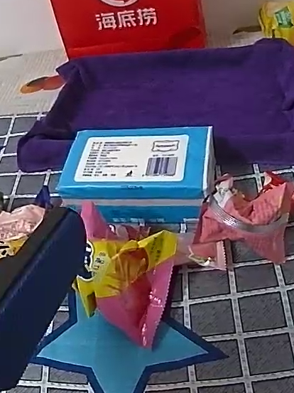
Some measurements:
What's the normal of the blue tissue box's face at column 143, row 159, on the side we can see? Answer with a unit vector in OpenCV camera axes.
x=-0.22, y=-0.62, z=-0.75

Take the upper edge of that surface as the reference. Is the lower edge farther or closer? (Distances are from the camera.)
closer

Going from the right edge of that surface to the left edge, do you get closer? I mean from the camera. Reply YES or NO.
NO

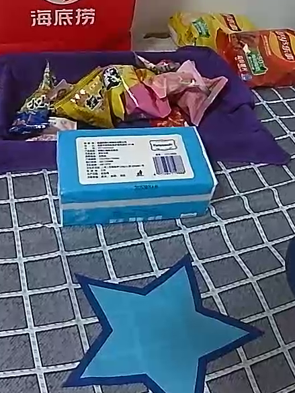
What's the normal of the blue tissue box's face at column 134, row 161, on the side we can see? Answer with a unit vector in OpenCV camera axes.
x=0.13, y=-0.61, z=-0.78

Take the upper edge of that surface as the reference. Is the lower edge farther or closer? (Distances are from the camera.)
closer

